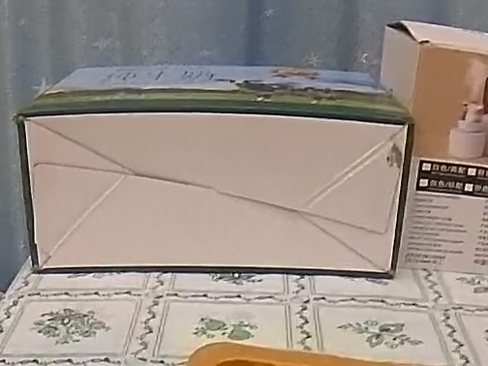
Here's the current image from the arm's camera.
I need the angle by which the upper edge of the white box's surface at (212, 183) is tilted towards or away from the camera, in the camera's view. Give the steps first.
Normal (right, down, forward): [0.00, 0.26, -0.97]
Result: towards the camera by 15°
